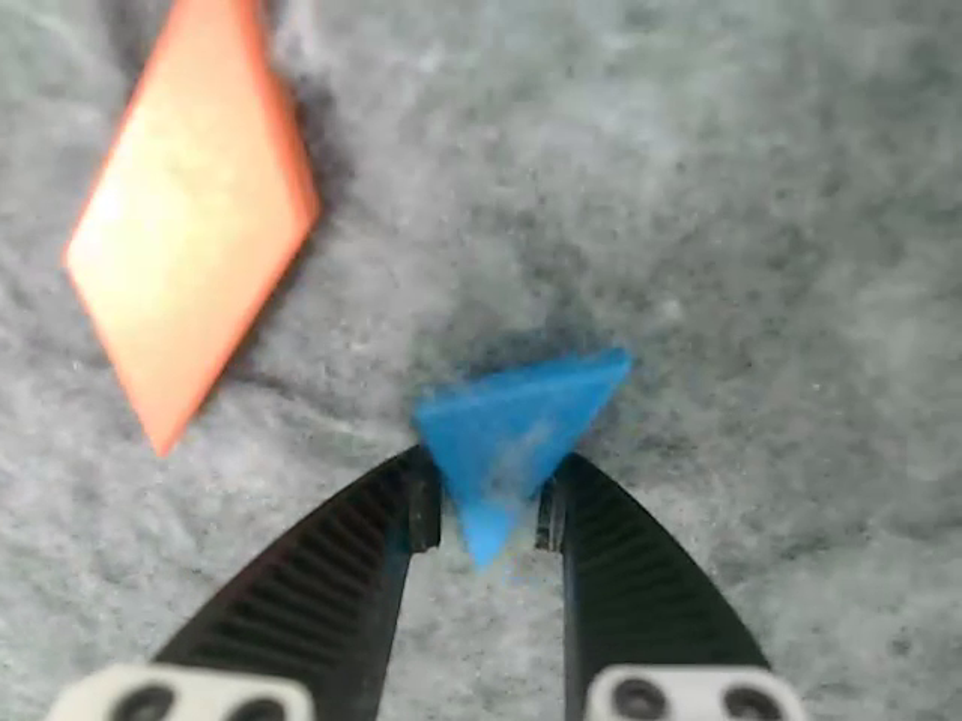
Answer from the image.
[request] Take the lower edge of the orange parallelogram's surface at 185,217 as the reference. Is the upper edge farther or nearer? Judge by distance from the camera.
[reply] nearer
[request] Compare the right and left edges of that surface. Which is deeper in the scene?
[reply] left
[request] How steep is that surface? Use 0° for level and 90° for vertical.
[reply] 2 degrees
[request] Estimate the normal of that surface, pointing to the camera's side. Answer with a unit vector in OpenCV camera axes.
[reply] (-0.08, 0.46, -0.88)
